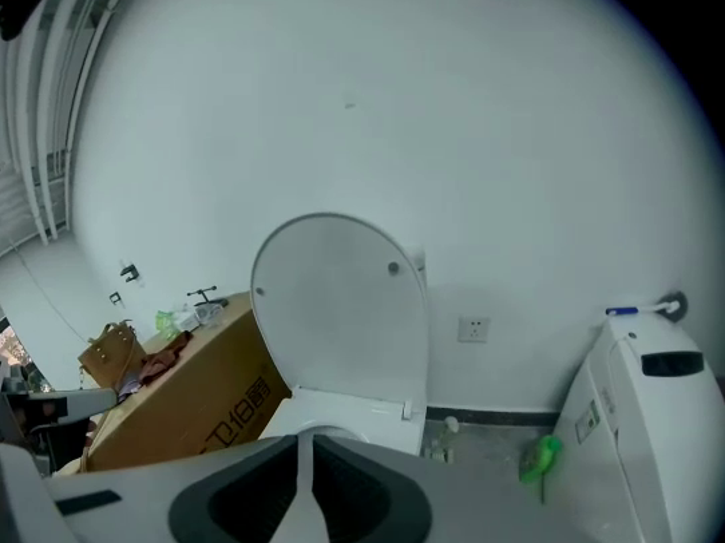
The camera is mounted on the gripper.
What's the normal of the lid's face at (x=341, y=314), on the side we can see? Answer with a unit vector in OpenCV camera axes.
(-0.26, 0.24, -0.94)
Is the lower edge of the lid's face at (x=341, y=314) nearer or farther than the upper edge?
Farther
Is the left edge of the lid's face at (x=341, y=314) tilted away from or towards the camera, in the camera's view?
Away
